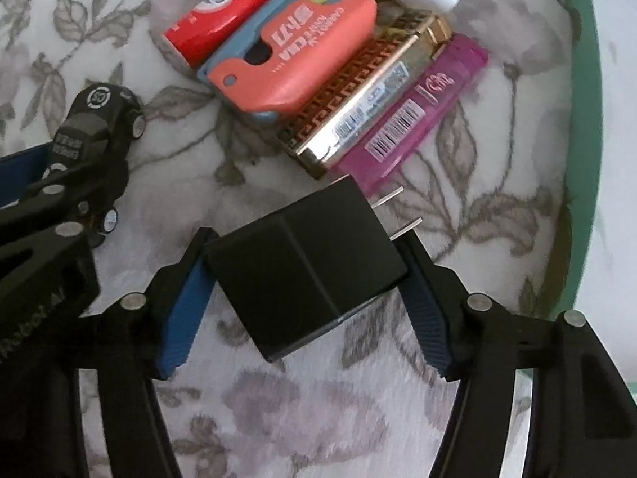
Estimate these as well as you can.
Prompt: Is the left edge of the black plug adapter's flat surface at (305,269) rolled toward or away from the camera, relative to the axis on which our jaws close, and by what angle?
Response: away by 1°

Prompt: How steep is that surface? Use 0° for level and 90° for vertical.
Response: 7°

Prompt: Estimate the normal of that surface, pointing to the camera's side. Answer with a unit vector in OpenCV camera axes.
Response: x=0.04, y=-0.05, z=-1.00

